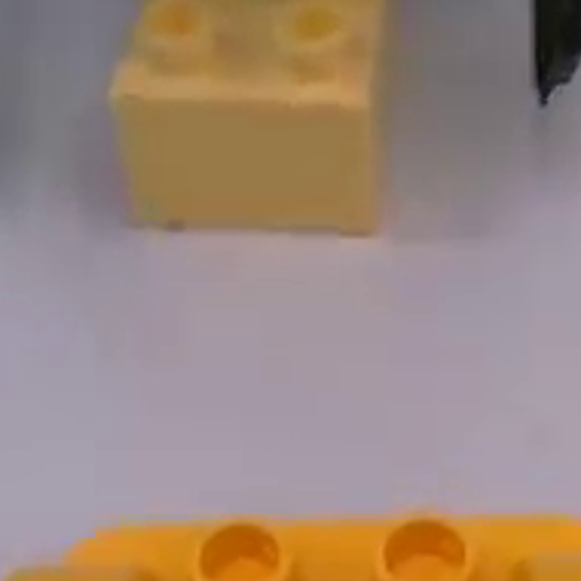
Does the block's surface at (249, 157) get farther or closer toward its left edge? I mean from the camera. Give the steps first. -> Normal (right, down, forward): [-0.13, 0.63, -0.76]
Result: farther
